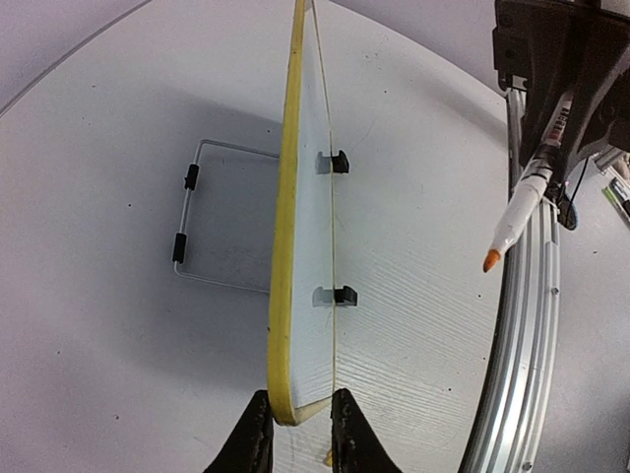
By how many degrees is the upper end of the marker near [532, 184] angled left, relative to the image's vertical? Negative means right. -25
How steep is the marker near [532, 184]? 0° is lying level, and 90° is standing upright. 12 deg
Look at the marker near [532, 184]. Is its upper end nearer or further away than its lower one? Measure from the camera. Further away
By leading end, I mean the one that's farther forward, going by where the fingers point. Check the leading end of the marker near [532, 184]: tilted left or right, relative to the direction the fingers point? Right
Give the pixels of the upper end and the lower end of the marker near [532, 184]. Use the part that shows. [570, 90] and [486, 272]
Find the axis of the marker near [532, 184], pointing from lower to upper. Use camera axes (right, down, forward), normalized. [0.66, -0.70, 0.27]
